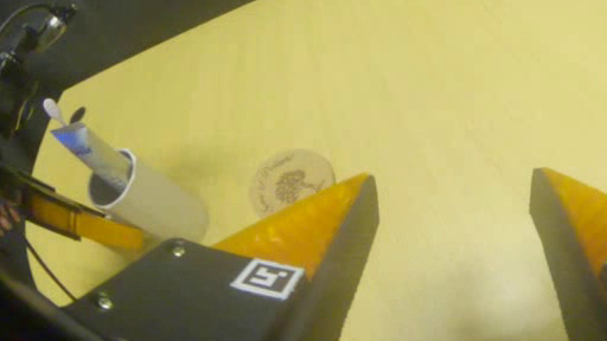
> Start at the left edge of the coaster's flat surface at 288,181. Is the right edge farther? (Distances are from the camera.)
nope
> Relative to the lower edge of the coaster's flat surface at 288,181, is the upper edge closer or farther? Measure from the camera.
farther
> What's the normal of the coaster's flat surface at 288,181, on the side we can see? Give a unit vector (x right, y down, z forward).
[-0.48, -0.44, -0.76]
